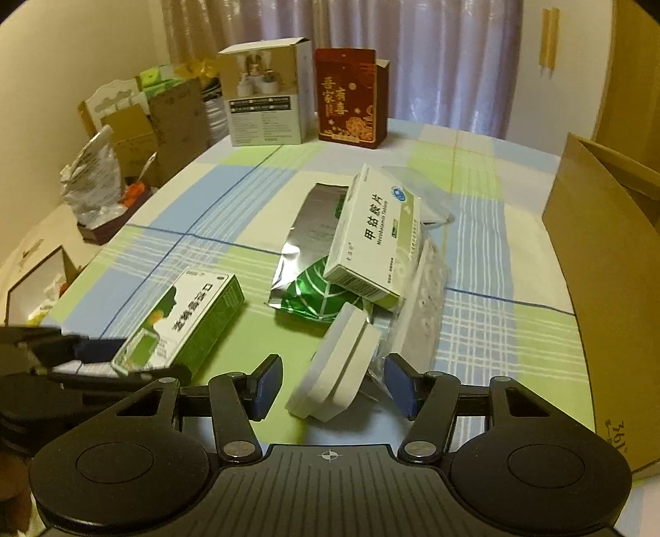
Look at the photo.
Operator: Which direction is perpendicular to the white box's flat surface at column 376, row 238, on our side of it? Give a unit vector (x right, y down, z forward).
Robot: x=0.32, y=-0.48, z=-0.82
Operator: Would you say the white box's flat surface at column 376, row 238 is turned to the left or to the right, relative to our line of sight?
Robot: right
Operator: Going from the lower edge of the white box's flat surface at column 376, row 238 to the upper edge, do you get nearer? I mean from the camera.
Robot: no
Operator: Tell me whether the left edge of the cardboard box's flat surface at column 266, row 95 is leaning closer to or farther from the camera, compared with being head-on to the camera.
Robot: farther
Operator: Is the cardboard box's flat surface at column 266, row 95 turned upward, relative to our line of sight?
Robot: no
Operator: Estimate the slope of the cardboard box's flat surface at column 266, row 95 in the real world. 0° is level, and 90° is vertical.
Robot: 90°
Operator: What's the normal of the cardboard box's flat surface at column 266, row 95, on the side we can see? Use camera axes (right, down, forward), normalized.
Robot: x=-0.14, y=0.70, z=-0.70
